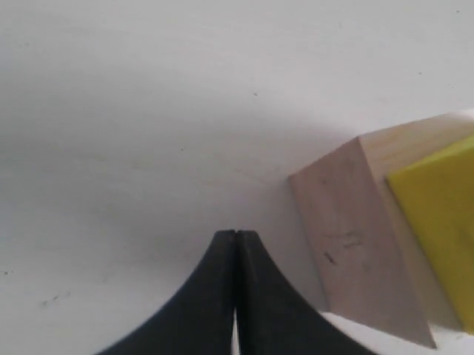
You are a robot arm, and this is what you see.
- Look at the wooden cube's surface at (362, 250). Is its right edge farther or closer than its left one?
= Closer
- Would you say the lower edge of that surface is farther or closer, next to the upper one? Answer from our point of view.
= Farther
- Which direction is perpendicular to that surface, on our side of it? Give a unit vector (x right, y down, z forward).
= [-0.93, 0.26, -0.27]
